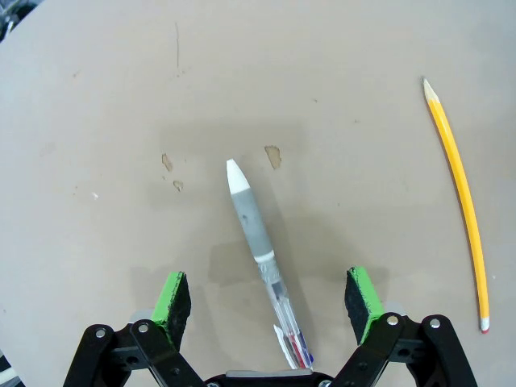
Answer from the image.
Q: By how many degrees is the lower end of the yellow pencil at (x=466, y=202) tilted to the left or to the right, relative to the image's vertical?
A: 14° right.
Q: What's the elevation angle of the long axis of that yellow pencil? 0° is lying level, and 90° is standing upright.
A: 0°.
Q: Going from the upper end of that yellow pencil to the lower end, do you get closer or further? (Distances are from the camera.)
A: Further.
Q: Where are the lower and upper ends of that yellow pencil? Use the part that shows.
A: (x=484, y=332) and (x=422, y=78)
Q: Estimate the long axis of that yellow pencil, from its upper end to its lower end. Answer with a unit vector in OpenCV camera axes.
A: [0.43, 0.90, 0.09]
